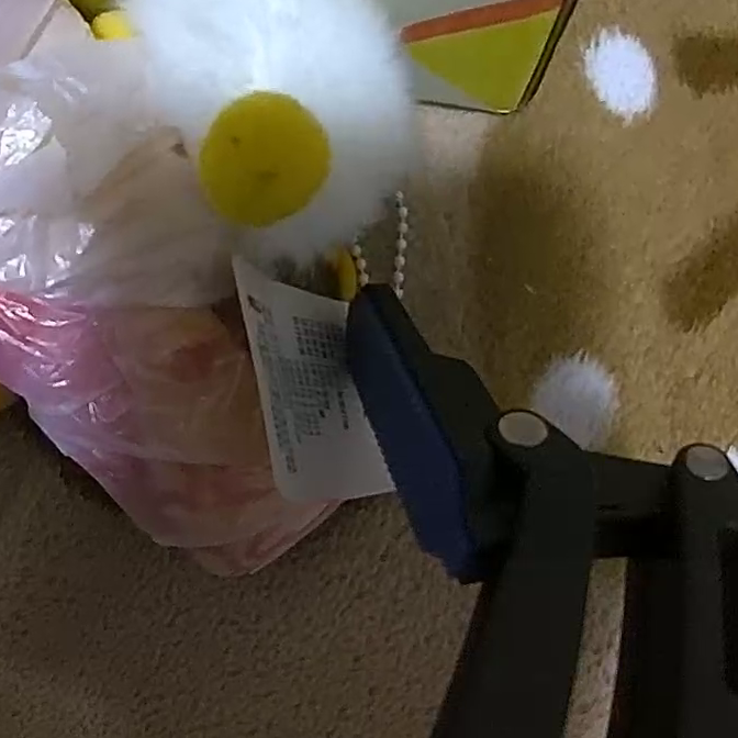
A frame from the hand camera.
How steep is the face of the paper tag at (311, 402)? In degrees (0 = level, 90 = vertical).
47°

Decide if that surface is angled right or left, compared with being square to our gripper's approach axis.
right

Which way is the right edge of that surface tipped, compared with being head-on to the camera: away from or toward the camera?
away

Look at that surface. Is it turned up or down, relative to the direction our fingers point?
up

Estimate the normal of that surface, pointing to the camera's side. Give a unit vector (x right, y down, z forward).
[0.77, 0.02, -0.64]

